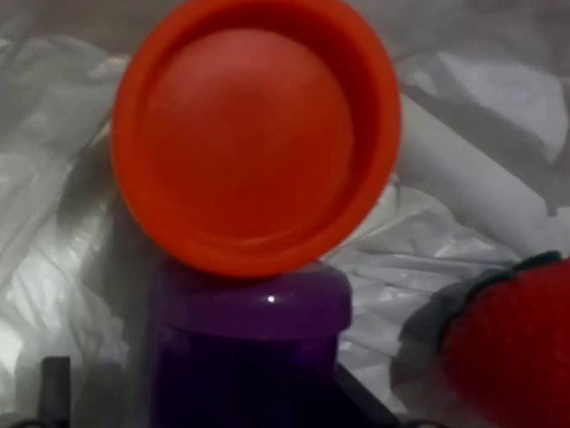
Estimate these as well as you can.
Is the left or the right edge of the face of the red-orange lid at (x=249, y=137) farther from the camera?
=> the right edge
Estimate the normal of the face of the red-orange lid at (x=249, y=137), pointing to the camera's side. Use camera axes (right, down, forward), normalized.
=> [0.24, 0.08, -0.97]
